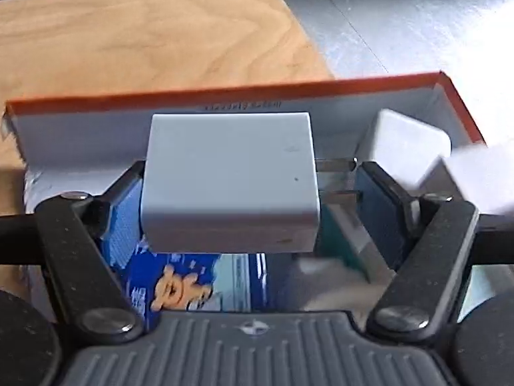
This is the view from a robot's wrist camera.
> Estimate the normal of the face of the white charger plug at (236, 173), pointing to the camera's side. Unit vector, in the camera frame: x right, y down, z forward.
x=-0.02, y=-0.51, z=-0.86
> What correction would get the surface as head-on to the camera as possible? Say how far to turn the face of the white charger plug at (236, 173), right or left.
Turn it 4 degrees right.
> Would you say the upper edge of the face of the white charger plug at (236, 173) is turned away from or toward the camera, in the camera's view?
Away from the camera.
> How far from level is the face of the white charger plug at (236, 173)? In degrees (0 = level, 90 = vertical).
13 degrees.
